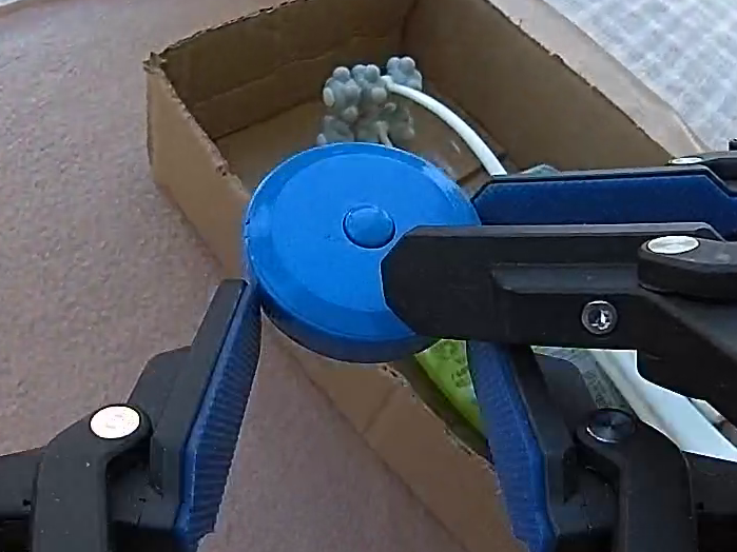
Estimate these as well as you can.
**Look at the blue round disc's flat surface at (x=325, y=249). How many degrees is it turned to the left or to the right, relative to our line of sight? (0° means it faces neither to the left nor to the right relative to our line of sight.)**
5 deg to the right

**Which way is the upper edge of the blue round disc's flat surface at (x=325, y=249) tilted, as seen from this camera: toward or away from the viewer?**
away from the viewer

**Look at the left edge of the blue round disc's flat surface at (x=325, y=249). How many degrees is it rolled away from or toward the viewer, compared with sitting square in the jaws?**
7 deg toward the viewer

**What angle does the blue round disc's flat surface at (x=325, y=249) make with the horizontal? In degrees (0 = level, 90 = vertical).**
7 deg

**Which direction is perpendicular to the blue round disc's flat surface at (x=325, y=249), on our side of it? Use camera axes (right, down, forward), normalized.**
(0.14, -0.44, -0.89)

